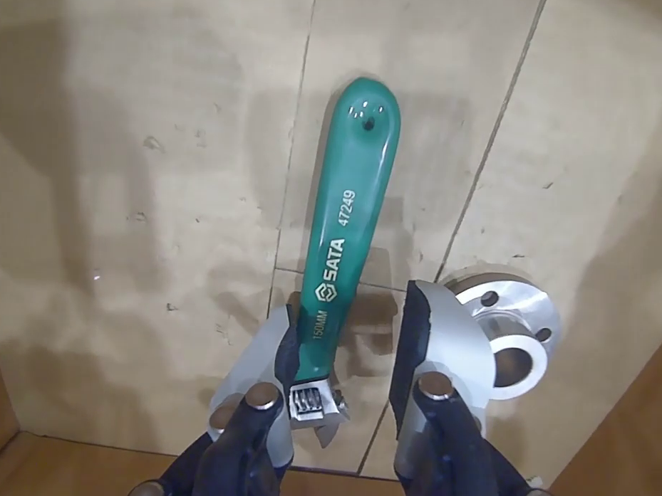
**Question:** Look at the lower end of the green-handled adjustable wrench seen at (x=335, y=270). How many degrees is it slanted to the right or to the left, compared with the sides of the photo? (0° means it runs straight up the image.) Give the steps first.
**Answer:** Ends: lower (x=300, y=443); upper (x=373, y=80)
Result: Left by 11°.

